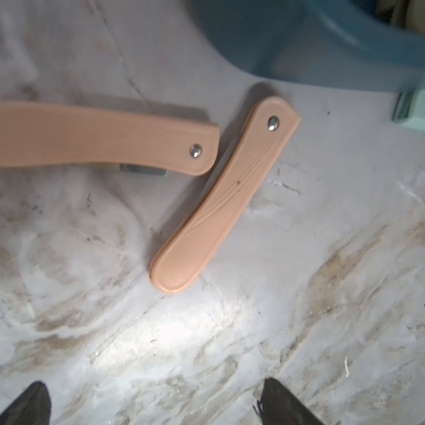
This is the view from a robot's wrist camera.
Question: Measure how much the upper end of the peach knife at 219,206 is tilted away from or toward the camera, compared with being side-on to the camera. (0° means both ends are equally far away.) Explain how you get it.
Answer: Ends: upper 287,102; lower 162,292
Axis, lower to upper (right, down, forward): (0.56, -0.82, 0.08)
Result: away by 7 degrees

